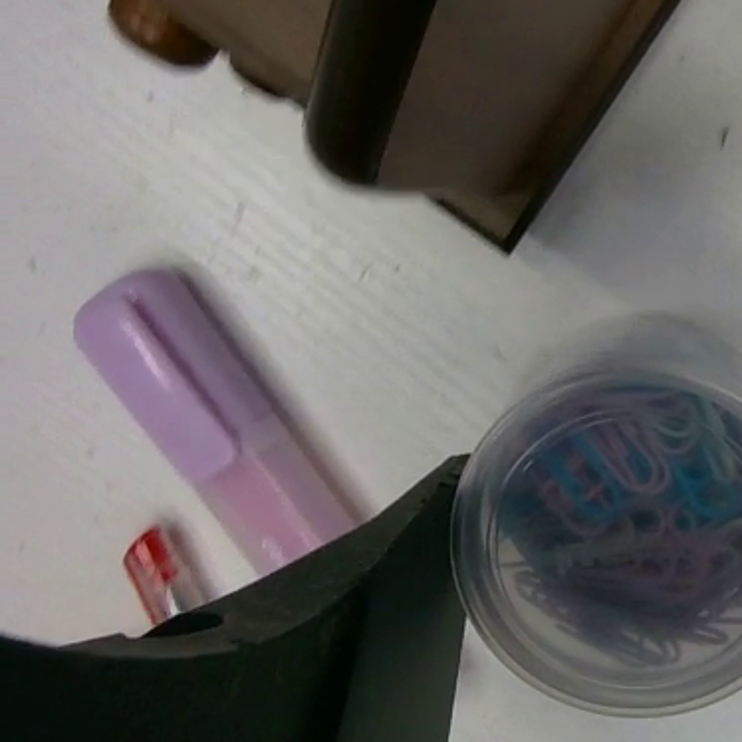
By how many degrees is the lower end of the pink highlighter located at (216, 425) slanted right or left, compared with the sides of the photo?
right by 36 deg
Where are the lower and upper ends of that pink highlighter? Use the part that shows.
(311, 555) and (113, 283)
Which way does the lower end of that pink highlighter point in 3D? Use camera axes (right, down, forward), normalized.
[0.54, 0.84, 0.02]
